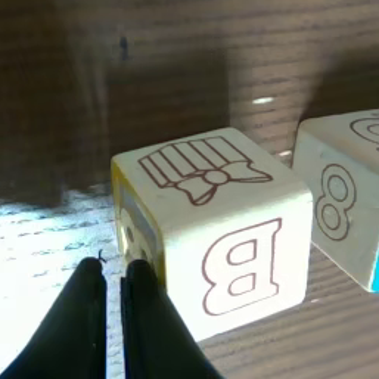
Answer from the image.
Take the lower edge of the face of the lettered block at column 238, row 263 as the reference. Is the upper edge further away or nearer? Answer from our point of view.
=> nearer
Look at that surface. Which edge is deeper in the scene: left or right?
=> the right edge
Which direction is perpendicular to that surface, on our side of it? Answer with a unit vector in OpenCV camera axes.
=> x=0.46, y=0.43, z=-0.78
